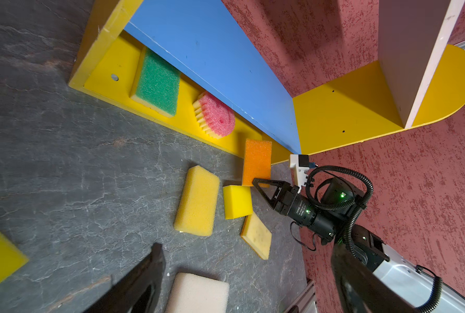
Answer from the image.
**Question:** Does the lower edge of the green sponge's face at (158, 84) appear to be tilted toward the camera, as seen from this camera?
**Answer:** yes

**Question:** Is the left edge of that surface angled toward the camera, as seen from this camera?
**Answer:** yes

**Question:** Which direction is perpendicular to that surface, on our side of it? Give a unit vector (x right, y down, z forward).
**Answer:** x=0.78, y=-0.23, z=-0.59

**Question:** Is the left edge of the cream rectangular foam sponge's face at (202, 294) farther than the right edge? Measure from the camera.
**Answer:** no

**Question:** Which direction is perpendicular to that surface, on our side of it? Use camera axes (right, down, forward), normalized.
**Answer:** x=0.75, y=-0.28, z=-0.60

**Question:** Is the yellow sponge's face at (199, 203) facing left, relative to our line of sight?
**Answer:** no

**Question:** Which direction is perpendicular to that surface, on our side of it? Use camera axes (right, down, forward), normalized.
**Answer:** x=0.75, y=-0.25, z=-0.61

